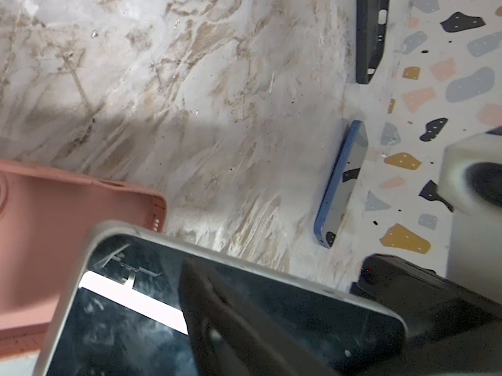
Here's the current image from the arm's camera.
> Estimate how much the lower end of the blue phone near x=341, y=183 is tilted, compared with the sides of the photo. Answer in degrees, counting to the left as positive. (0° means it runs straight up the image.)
19
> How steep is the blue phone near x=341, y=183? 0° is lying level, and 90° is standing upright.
2 degrees
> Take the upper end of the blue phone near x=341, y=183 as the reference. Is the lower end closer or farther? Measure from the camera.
Closer
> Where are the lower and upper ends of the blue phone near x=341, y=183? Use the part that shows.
x=320, y=244 and x=363, y=121
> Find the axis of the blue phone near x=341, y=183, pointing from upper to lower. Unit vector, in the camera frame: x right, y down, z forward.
(-0.36, 0.92, -0.14)
